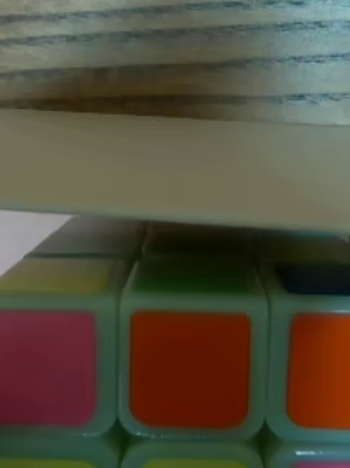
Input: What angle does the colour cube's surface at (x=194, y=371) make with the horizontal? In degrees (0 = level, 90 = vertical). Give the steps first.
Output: Normal (right, down, forward): [-0.02, 0.21, -0.98]
Up: [-0.08, 0.30, -0.95]
Result: 6 deg
